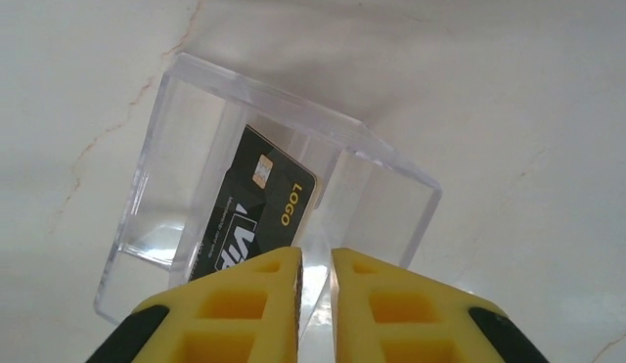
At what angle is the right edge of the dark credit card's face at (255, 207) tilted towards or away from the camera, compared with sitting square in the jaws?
towards the camera by 38 degrees
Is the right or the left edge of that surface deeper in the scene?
the left edge
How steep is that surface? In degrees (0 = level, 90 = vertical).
36 degrees
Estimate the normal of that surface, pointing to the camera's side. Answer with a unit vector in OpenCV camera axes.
[-0.62, 0.03, -0.79]
